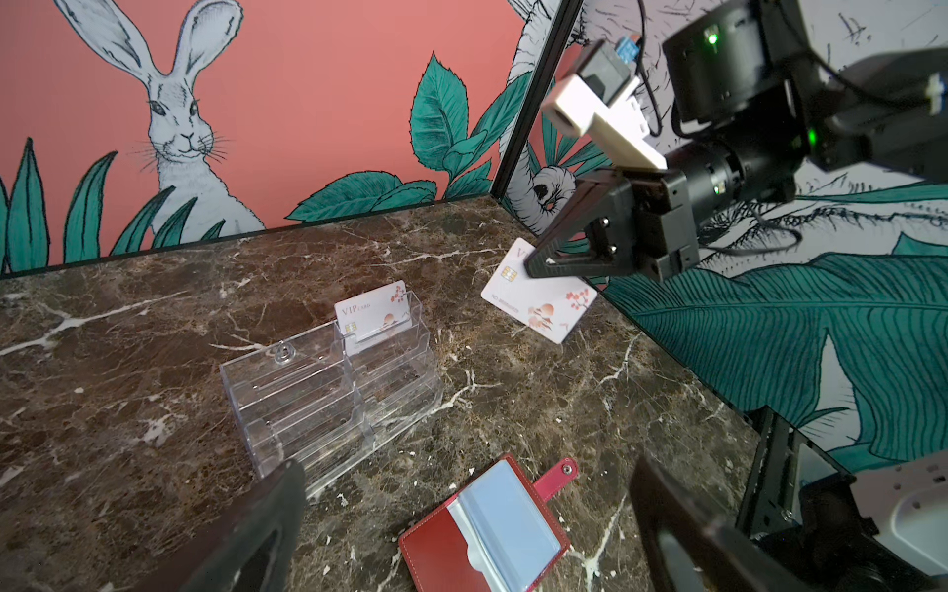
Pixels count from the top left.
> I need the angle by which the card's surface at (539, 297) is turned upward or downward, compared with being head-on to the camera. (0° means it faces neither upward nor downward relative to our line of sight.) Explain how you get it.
Normal (right, down, forward): (0.11, 0.38, -0.92)
Result: down by 24 deg
